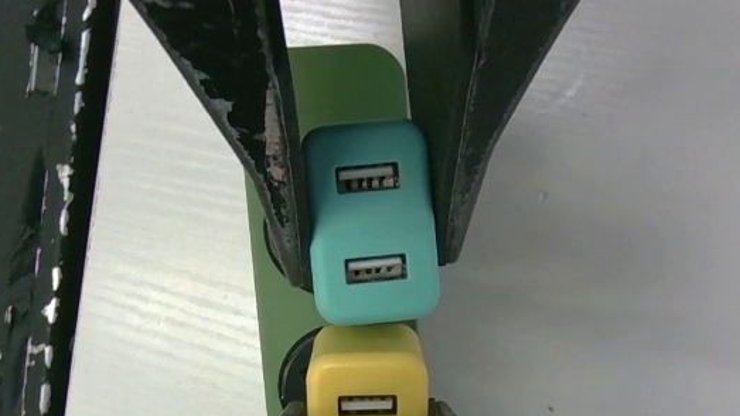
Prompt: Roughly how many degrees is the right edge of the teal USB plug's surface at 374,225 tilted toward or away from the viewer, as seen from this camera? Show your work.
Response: Normal (right, down, forward): (0.03, -0.06, -1.00)
Result: 2° away from the viewer.

